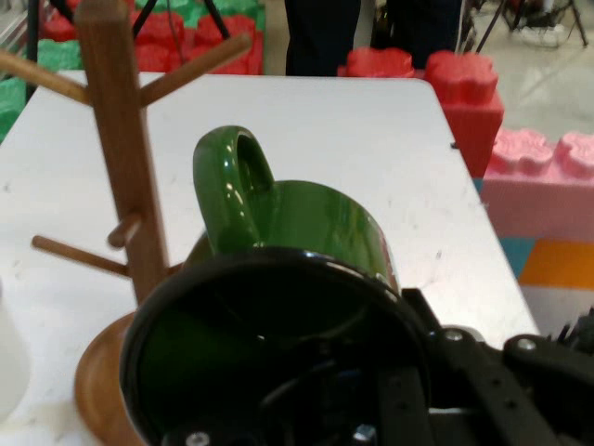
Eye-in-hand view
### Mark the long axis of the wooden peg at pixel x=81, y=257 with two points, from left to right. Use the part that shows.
x=31, y=241 and x=129, y=272

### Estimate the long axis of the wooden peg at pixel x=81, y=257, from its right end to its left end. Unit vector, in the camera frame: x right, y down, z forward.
x=-0.84, y=-0.35, z=-0.41

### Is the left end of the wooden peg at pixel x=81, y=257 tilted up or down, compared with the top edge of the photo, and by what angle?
Up by 18 deg.

